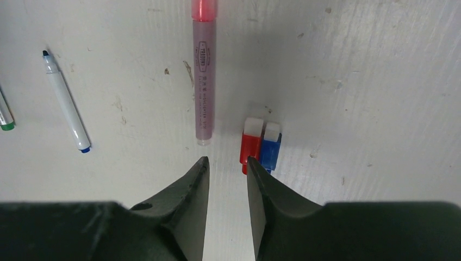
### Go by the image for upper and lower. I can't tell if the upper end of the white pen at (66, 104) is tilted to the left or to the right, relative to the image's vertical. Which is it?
to the left

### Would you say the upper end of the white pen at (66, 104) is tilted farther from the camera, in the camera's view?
no

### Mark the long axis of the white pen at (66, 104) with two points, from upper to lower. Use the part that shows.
(44, 50) and (86, 152)

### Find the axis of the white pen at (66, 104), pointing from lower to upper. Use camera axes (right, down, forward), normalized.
[-0.02, -0.86, -0.50]

